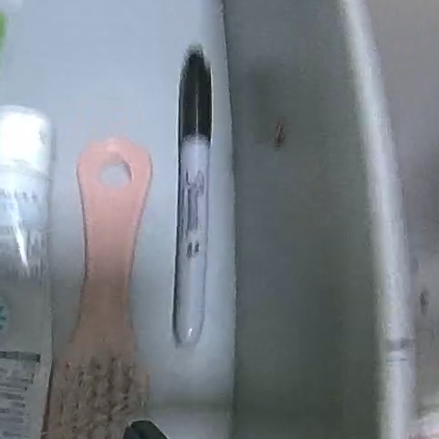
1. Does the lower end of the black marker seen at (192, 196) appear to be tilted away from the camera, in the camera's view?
No.
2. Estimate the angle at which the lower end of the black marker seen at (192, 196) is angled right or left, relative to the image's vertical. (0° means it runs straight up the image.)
Left by 1°.
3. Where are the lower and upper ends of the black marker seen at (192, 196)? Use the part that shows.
(186, 346) and (193, 46)
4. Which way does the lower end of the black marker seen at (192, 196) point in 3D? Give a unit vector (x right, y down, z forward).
(-0.02, 0.94, -0.33)
